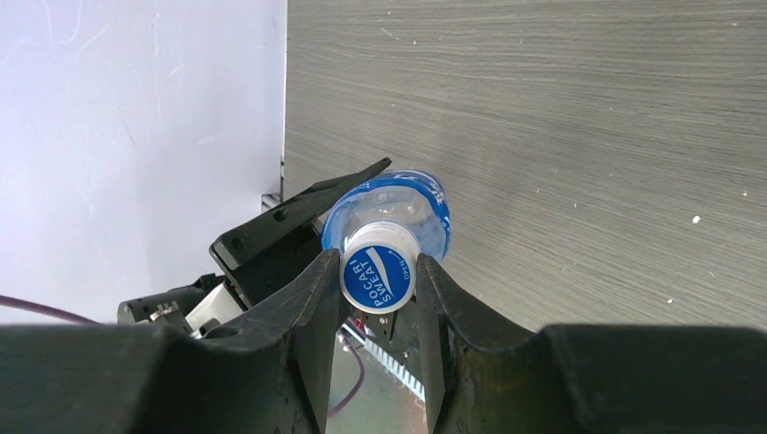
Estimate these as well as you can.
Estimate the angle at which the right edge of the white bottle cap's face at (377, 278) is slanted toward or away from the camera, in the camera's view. 4° toward the camera
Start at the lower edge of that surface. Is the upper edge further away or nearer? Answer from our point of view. Nearer
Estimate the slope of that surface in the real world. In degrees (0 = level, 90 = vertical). 46°
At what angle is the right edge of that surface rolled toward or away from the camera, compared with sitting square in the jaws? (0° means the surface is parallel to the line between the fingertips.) 3° toward the camera
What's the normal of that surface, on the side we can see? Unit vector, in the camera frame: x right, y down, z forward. x=-0.05, y=0.20, z=-0.98
